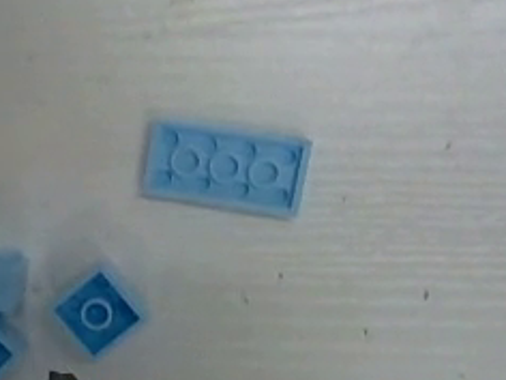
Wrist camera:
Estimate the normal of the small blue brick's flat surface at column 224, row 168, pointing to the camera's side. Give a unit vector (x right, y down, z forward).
x=0.07, y=0.05, z=-1.00
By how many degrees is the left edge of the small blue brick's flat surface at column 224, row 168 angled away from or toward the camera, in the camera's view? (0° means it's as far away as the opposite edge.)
2 degrees toward
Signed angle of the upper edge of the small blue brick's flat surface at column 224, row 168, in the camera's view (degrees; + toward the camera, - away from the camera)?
1
